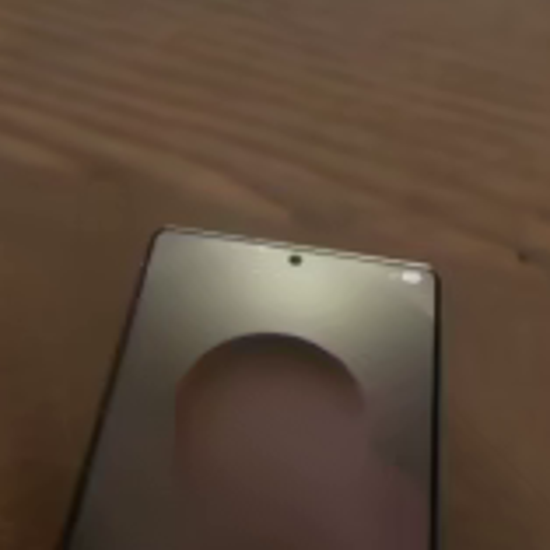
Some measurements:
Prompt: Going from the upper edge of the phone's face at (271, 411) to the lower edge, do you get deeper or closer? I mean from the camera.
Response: closer

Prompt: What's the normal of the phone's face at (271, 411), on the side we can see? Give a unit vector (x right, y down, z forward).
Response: (0.11, -0.62, -0.78)

